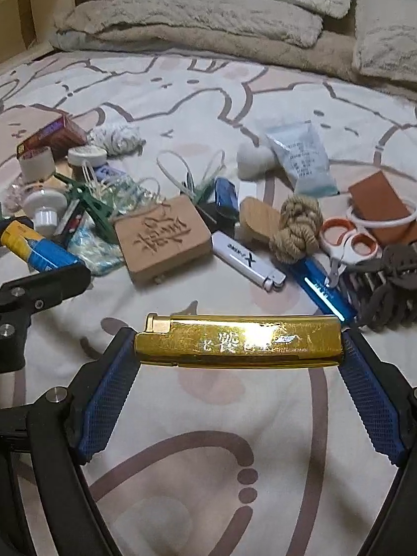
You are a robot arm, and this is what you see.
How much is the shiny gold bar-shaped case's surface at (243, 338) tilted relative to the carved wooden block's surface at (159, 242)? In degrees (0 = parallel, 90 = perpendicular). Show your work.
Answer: Normal (right, down, forward): [-0.07, -0.51, -0.86]
Other normal: [-0.12, -0.51, -0.85]
Result: 3°
